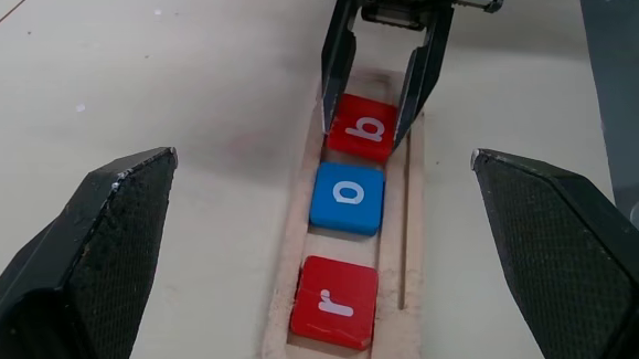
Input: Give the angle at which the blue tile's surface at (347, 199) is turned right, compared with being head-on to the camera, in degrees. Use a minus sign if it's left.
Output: 6
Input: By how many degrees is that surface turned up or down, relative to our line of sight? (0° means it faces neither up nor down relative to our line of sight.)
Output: 29° up.
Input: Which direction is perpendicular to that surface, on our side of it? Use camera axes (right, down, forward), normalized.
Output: (0.04, -0.51, -0.86)
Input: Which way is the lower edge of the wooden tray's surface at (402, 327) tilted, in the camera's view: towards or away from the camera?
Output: Towards.
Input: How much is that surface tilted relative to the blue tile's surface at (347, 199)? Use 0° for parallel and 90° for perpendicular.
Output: 1°.
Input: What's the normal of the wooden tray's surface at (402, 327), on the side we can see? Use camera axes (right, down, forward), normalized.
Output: (0.03, -0.52, -0.85)
